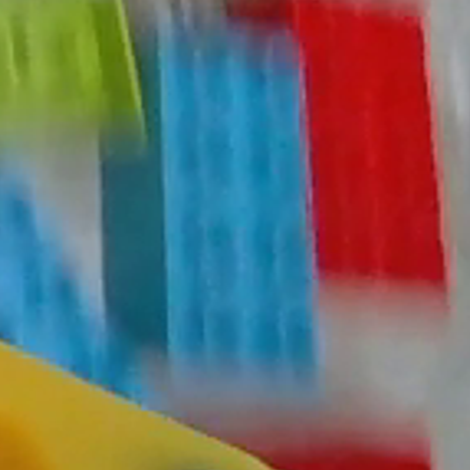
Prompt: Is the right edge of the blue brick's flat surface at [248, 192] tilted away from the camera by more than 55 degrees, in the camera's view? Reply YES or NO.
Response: NO

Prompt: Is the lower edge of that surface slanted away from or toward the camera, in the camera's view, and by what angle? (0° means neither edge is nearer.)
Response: toward the camera by 4 degrees

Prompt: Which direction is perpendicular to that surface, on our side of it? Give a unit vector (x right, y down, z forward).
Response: [0.59, -0.03, -0.81]

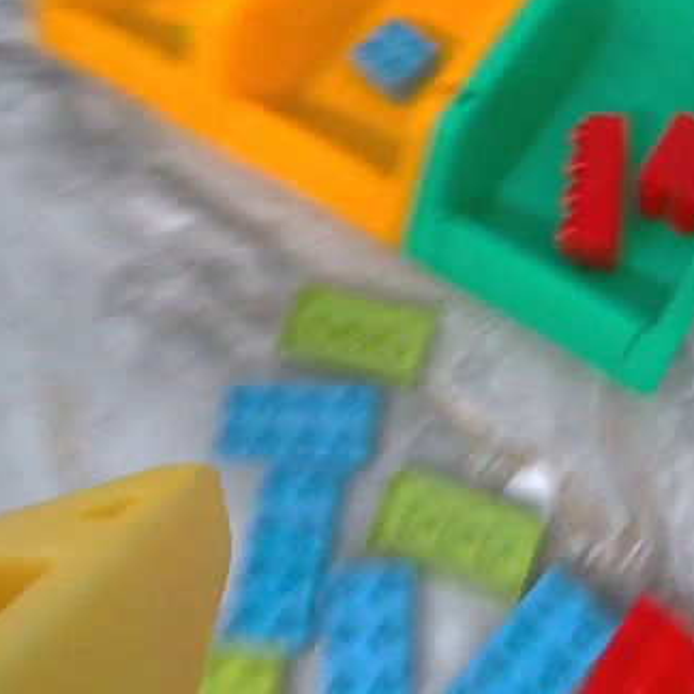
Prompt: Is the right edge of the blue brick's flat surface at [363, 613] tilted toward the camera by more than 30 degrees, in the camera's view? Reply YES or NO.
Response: NO

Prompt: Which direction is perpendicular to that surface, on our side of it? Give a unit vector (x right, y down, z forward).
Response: [-0.30, -0.28, -0.91]

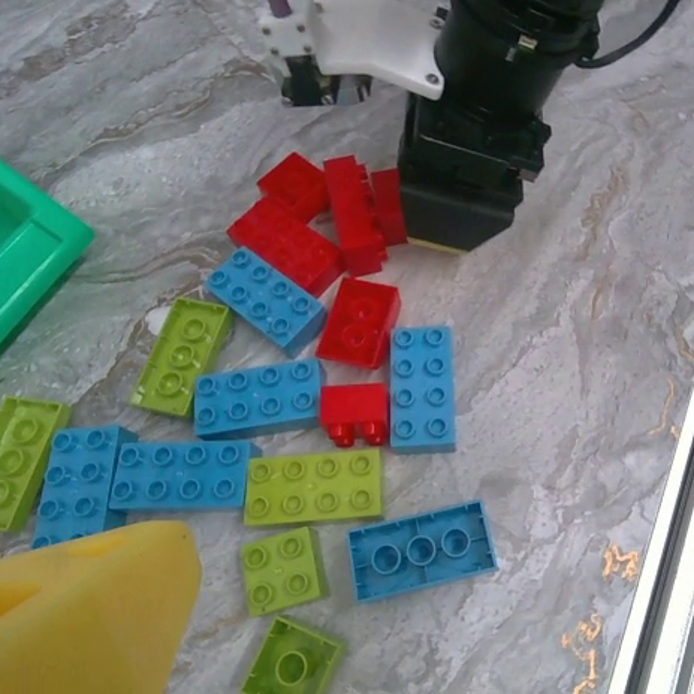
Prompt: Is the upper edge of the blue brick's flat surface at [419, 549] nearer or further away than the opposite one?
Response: further away

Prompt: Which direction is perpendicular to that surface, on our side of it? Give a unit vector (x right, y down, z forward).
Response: [-0.22, -0.47, -0.85]

